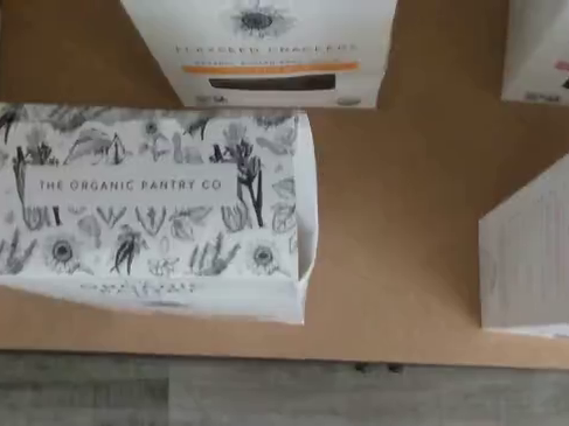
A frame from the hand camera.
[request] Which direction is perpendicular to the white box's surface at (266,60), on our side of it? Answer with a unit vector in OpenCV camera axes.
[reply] x=-0.03, y=0.98, z=-0.19
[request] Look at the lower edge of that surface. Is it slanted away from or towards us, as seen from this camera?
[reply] Away.
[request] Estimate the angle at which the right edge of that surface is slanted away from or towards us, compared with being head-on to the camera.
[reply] 4 deg towards.
